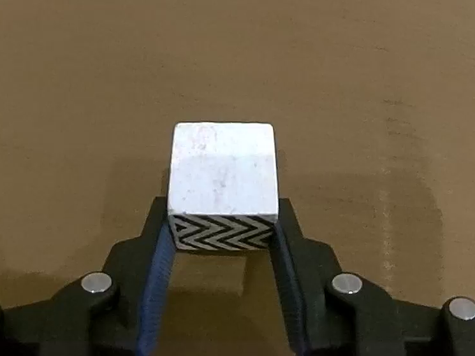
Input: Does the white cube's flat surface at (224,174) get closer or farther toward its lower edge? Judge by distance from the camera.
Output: closer
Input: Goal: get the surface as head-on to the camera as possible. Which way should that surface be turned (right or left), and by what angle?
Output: turn it 2° left
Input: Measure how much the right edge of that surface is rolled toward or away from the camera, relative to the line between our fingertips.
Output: 1° away
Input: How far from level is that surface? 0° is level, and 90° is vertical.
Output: 6°
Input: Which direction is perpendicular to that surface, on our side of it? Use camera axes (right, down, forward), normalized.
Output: x=0.06, y=-0.39, z=-0.92
